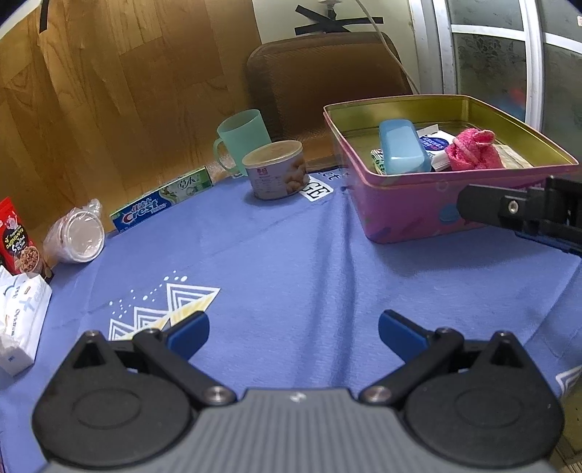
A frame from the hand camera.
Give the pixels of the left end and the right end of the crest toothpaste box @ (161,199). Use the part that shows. (114,225) and (209,174)
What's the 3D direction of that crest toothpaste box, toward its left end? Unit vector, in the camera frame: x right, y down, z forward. [-0.88, 0.43, -0.20]
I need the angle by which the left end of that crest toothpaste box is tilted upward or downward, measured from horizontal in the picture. Downward by 28 deg
